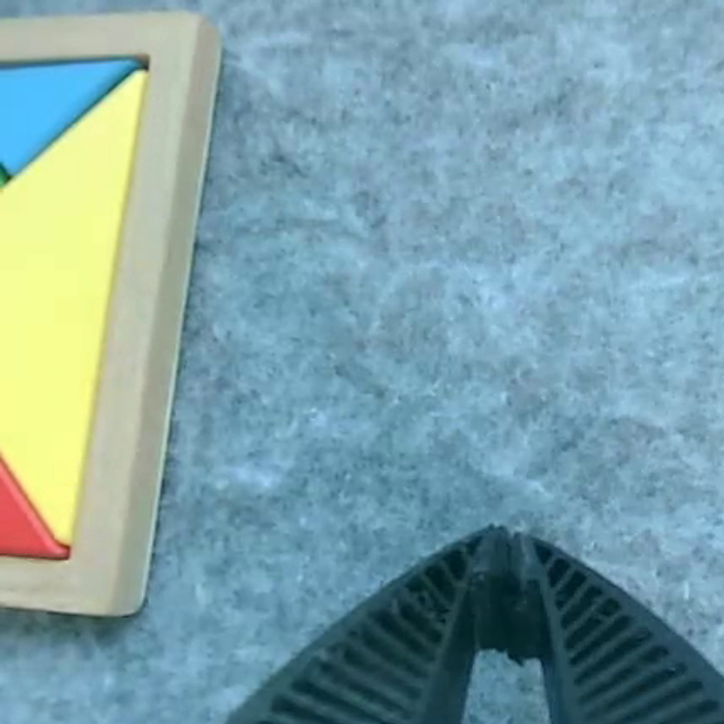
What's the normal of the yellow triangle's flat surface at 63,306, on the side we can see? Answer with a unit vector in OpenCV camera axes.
[-0.34, -0.20, -0.92]
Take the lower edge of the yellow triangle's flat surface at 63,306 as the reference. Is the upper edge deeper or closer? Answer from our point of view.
Deeper.
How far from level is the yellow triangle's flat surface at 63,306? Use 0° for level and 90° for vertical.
2°.
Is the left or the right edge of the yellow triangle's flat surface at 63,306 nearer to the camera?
Right.
